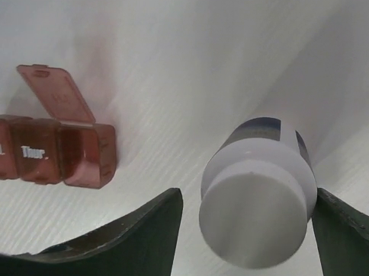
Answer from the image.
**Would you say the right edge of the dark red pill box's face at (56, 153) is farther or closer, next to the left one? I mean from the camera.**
closer

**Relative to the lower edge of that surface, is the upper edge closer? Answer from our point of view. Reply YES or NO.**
YES

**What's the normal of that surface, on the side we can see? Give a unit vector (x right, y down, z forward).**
(-0.27, 0.25, -0.93)

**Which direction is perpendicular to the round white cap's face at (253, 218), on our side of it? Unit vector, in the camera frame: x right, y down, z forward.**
(-0.30, 0.21, -0.93)

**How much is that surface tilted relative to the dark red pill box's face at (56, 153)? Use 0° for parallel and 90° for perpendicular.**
2 degrees

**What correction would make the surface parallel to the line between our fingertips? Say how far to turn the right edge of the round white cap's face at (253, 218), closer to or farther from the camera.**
turn it 6 degrees farther from the camera

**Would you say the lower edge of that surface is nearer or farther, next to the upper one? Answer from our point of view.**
farther

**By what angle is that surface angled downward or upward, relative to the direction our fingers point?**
34 degrees upward

